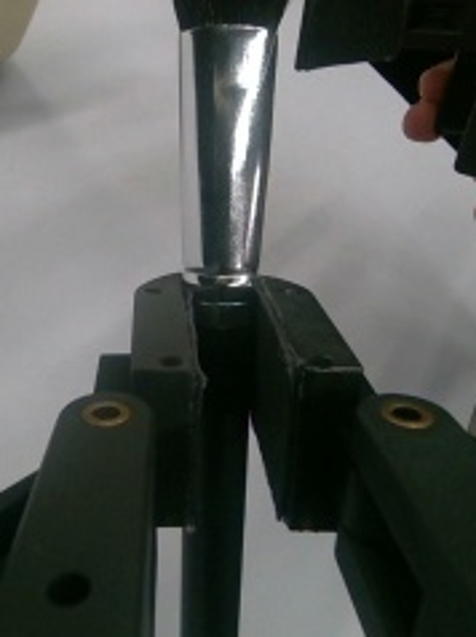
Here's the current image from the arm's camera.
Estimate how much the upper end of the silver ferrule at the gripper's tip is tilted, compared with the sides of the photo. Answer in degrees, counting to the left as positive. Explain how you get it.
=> Ends: upper (229,25); lower (224,285)
Result: -1
